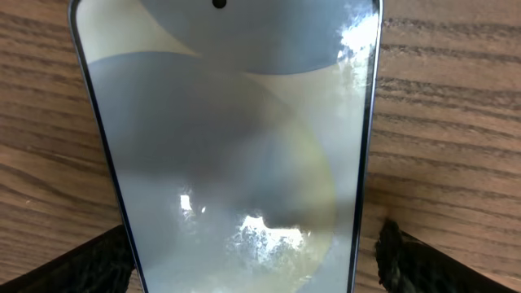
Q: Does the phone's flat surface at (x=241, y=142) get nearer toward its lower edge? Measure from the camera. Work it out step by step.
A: Normal (right, down, forward): (-0.01, 0.34, -0.94)
Result: No
